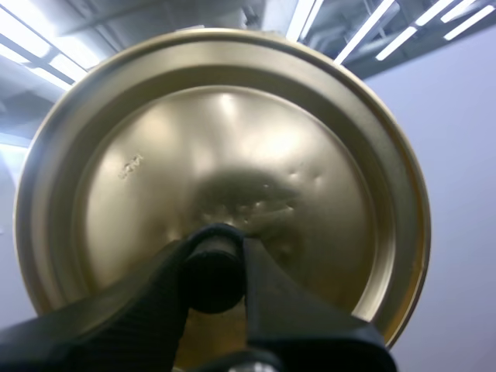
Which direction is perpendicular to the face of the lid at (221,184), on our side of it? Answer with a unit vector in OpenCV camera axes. x=-0.02, y=0.13, z=-0.99
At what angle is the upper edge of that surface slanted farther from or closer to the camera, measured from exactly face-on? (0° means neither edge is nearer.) closer by 8°
